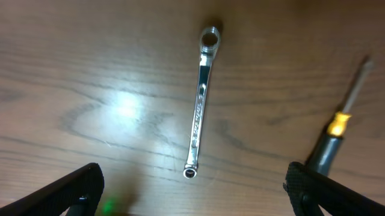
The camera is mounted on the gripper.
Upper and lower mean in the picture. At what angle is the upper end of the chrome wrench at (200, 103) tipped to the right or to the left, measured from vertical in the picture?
8° to the right

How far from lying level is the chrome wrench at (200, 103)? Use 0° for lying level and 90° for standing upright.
3°

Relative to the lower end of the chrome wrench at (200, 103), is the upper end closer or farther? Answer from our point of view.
closer

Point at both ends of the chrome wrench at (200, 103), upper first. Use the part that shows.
(211, 26) and (189, 178)

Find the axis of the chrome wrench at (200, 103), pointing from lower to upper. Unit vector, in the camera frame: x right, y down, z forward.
x=0.11, y=-0.88, z=-0.45

